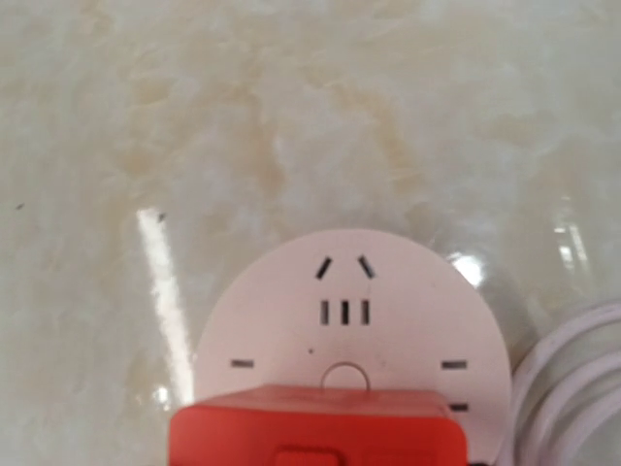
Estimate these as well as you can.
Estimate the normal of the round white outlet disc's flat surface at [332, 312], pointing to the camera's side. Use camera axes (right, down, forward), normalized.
x=-0.18, y=-0.21, z=-0.96

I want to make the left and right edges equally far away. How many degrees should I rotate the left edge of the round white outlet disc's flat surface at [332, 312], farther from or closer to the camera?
Turn it closer to the camera by 8 degrees.

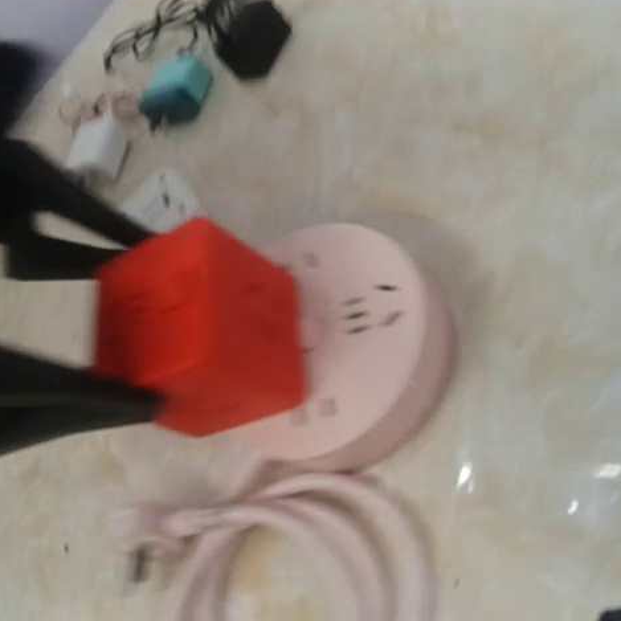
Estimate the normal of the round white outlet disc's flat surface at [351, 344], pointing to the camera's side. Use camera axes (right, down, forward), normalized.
x=-0.51, y=-0.39, z=-0.77

